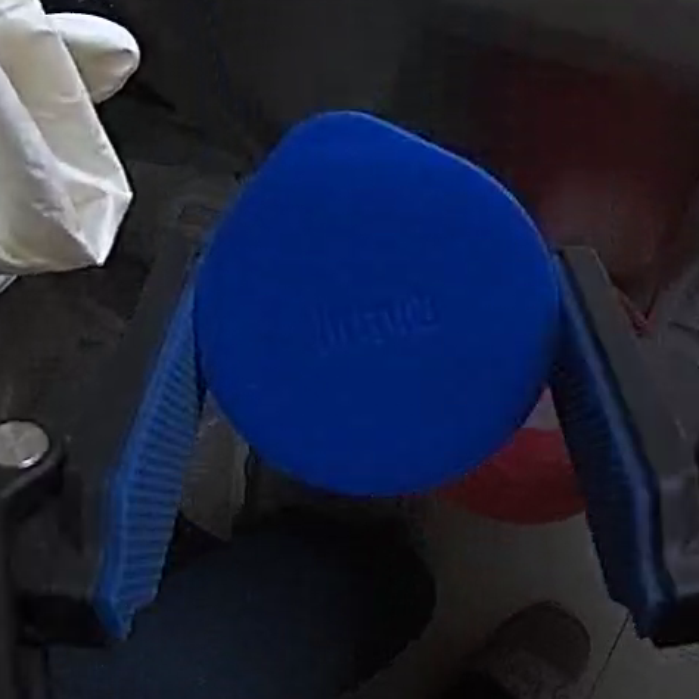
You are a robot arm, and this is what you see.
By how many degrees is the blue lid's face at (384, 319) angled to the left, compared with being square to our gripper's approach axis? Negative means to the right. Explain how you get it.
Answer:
Normal (right, down, forward): [0.02, 0.01, -1.00]
Fingers: [0.03, -0.57, 0.82]
Result: -4
